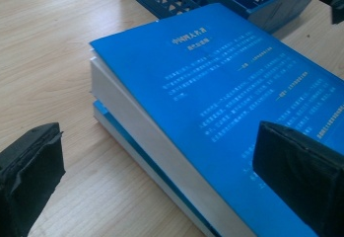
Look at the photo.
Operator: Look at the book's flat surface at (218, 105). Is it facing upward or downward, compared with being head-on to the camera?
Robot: Up.
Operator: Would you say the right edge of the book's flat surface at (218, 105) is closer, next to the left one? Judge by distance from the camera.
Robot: No.
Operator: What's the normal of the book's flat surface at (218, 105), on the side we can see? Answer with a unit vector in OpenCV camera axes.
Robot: x=0.27, y=-0.51, z=-0.82
